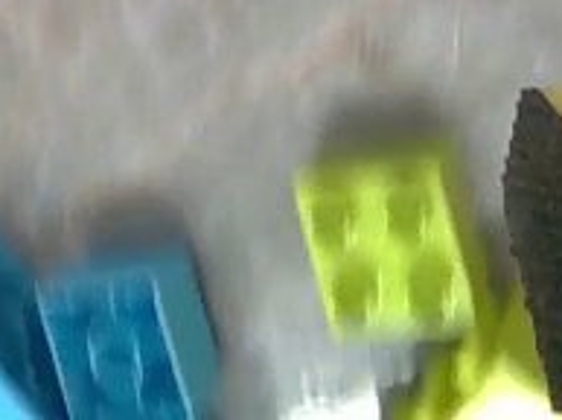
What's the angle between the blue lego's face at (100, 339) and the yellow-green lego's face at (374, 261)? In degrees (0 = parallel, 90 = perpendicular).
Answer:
7 deg
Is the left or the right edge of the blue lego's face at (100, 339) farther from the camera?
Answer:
left
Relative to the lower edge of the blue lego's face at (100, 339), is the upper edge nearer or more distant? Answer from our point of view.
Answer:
nearer
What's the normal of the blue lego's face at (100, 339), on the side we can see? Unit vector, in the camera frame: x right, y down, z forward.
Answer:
(-0.21, 0.31, -0.93)
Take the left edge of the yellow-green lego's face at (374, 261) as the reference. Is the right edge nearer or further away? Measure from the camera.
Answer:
nearer
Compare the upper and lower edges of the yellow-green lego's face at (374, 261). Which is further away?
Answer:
lower
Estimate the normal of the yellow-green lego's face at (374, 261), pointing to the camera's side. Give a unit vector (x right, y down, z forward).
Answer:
(-0.32, 0.33, -0.89)
